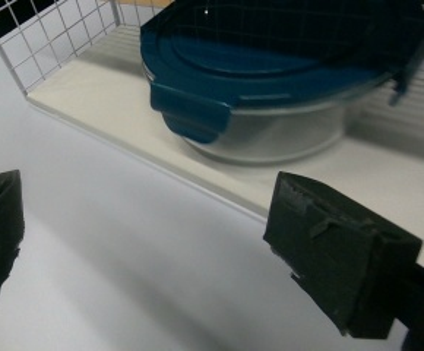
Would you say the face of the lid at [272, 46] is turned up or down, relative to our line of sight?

Up

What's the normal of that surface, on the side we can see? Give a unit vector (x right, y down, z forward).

[-0.02, -0.63, -0.78]

